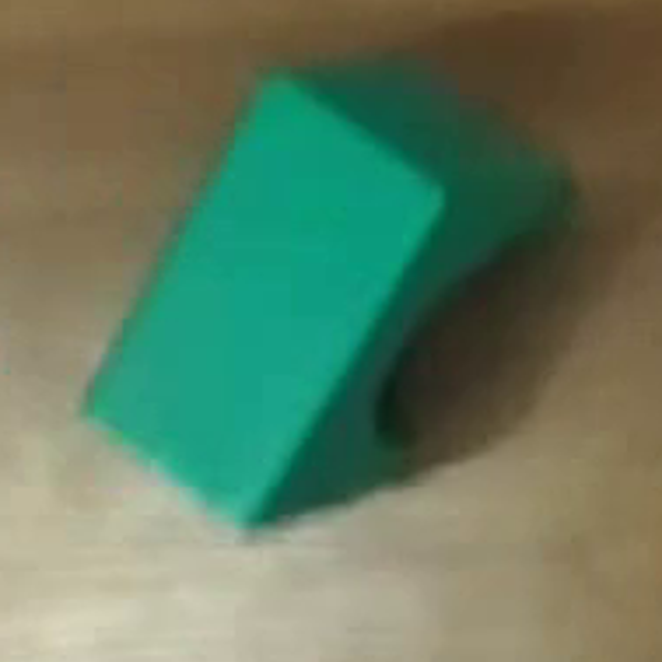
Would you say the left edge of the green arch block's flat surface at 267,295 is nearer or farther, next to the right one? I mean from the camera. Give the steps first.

Normal (right, down, forward): (-0.61, 0.16, -0.78)
Result: farther

